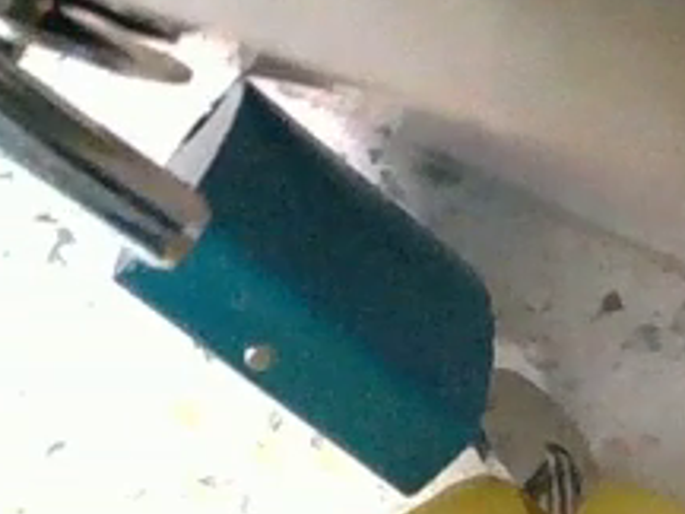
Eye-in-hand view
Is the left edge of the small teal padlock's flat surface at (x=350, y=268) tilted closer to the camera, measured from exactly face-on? yes
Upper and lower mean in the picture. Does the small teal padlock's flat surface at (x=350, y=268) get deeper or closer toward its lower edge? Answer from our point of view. closer
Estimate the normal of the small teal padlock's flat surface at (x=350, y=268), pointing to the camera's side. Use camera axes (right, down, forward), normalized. (0.57, -0.47, -0.67)
